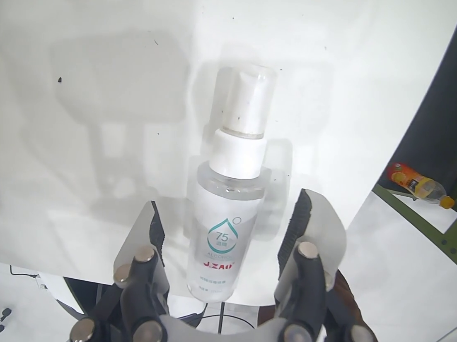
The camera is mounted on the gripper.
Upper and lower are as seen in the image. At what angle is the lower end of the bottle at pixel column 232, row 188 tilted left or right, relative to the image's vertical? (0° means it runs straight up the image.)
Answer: left by 12°
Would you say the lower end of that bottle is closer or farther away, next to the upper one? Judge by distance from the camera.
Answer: farther away
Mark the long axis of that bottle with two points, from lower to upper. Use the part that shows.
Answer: column 207, row 302 and column 257, row 65
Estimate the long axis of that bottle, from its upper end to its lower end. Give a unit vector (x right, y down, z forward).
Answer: (-0.20, 0.97, 0.15)
